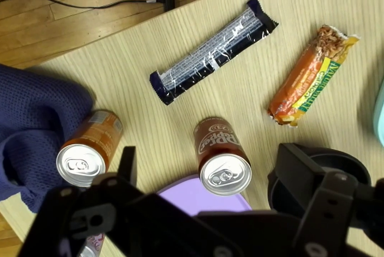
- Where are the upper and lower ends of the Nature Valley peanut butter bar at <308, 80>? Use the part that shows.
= <343, 30> and <277, 122>
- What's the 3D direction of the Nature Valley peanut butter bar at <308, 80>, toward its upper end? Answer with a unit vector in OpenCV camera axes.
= (0.48, -0.83, -0.30)
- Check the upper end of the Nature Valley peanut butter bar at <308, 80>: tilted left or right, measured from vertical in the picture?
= right
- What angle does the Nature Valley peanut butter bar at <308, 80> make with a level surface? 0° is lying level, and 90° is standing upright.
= 1°
